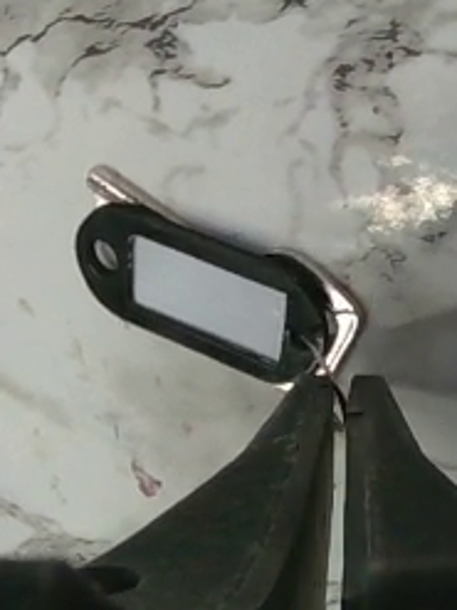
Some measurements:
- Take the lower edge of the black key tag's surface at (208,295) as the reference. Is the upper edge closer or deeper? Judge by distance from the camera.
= Closer.
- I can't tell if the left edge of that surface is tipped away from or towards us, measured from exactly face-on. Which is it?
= Away from us.
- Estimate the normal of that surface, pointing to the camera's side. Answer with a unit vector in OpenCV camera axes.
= x=-0.56, y=0.47, z=-0.68
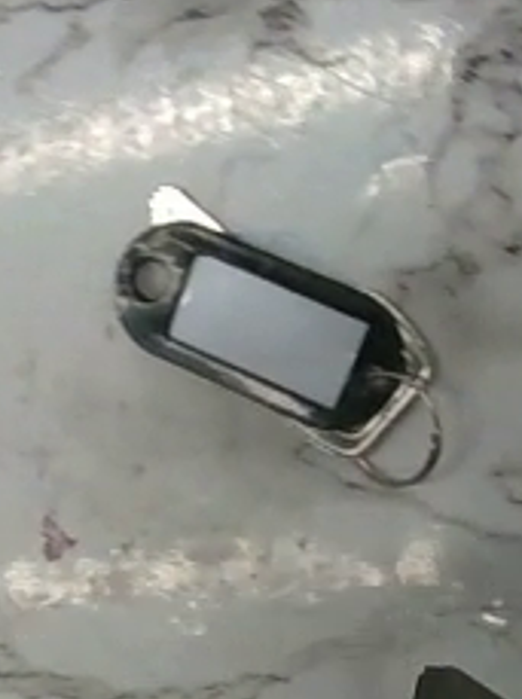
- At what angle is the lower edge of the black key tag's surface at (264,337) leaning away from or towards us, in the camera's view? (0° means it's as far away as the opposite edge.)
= Away from us by 6°.
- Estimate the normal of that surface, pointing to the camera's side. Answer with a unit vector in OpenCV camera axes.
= x=-0.34, y=0.11, z=-0.93
